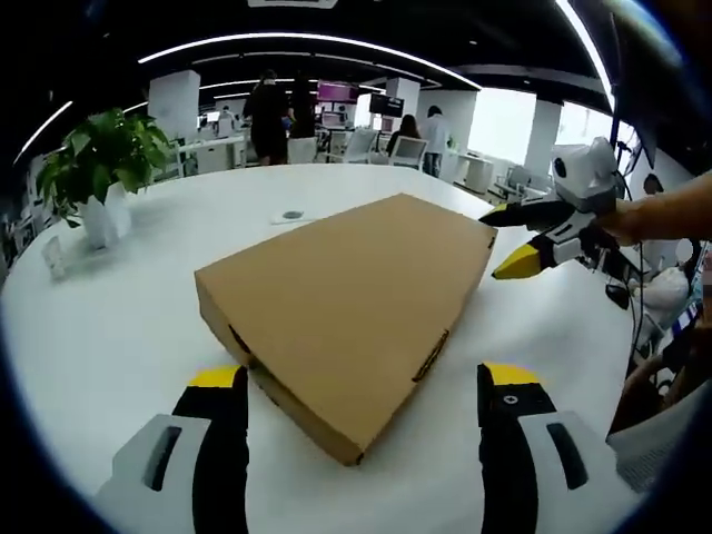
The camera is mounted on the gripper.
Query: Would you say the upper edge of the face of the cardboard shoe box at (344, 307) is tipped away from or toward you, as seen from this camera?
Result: away
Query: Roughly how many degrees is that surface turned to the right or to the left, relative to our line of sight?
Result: 6° right
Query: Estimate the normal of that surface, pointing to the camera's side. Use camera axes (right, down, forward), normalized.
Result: (0.10, -0.82, -0.57)
